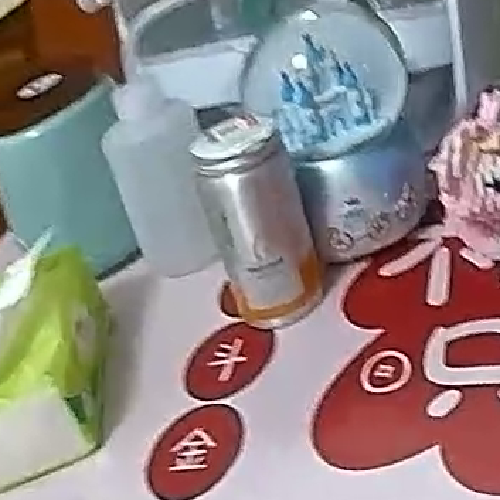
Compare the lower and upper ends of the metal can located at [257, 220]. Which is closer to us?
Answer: Upper.
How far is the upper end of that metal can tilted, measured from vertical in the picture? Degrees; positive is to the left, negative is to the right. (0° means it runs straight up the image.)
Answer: 18
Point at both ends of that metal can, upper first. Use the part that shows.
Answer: [226, 118] and [292, 321]
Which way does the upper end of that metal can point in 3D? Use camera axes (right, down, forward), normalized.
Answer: x=-0.33, y=-0.85, z=-0.41
